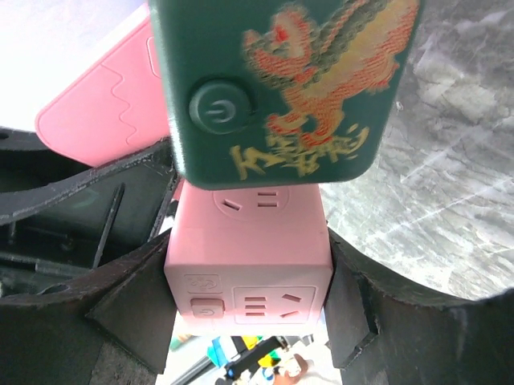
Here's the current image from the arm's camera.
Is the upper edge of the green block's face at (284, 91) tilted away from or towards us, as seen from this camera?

Towards

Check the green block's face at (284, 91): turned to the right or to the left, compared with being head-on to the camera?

Right

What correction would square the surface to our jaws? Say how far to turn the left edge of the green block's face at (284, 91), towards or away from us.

Turn it 6° away from us

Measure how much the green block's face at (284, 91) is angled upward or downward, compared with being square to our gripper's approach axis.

5° up

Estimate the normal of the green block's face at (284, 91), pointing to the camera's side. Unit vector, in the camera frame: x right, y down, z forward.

(0.09, 0.70, -0.71)

